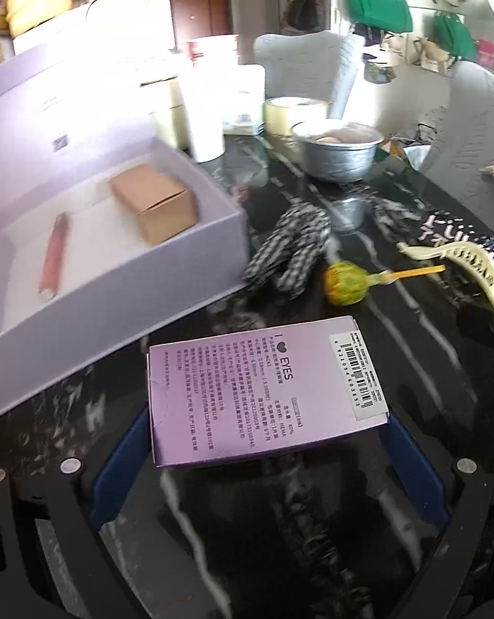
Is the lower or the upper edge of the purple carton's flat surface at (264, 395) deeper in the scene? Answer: upper
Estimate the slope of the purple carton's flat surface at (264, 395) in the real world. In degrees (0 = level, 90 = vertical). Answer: 5 degrees
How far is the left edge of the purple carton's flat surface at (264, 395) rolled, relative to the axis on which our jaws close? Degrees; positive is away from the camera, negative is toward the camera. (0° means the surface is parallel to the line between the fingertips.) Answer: 0
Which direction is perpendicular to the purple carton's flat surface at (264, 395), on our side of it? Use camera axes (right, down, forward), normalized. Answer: [-0.04, -0.54, -0.84]
